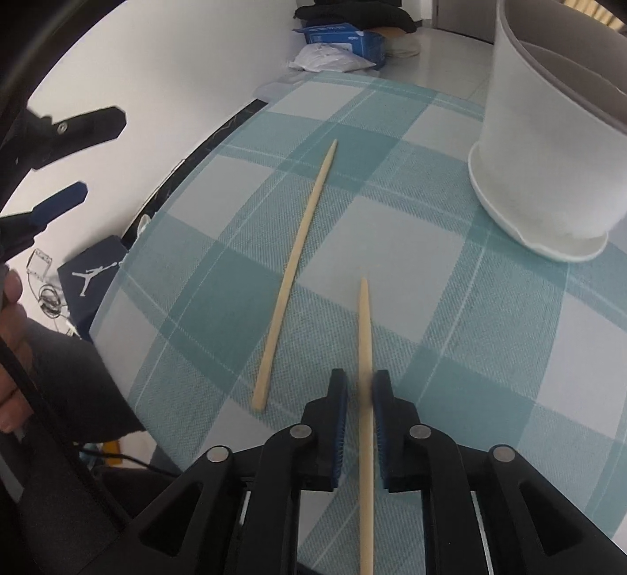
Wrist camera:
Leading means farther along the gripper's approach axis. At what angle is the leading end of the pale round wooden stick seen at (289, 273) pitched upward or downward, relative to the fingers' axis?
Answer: 56° up
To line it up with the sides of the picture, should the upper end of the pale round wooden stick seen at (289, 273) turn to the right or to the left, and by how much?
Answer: turn it 16° left
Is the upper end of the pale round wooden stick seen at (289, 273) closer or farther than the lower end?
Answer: farther
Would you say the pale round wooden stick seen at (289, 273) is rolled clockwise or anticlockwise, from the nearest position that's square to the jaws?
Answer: clockwise
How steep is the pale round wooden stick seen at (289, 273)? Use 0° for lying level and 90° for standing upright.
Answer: 1°
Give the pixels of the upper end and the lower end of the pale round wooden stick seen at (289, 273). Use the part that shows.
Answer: (336, 140) and (257, 410)
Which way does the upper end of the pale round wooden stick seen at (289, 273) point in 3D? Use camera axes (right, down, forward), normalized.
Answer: (0.22, -0.91, 0.36)
